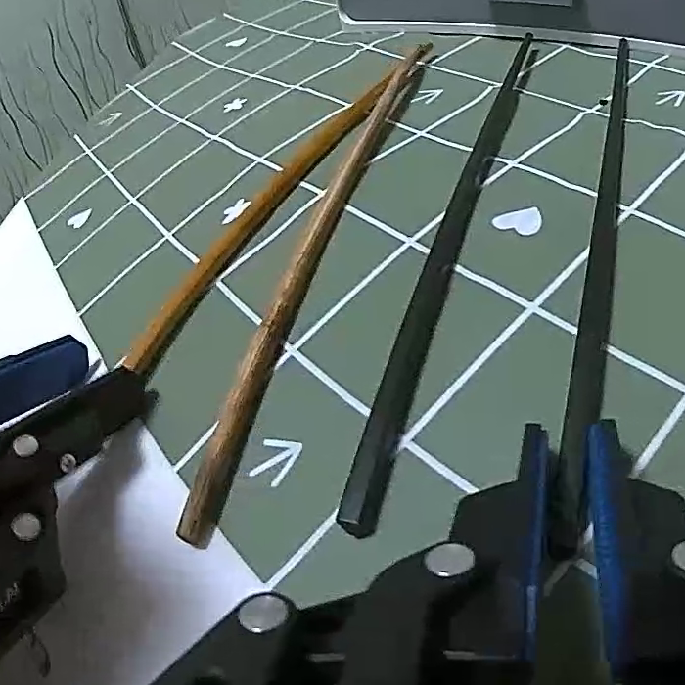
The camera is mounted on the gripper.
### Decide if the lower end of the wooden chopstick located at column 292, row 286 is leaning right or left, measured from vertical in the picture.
left

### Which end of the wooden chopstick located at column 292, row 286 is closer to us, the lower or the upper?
lower

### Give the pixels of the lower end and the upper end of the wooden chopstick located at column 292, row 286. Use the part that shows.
column 192, row 546 and column 426, row 41

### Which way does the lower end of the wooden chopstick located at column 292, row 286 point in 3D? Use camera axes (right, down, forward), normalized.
(-0.29, 0.79, -0.55)

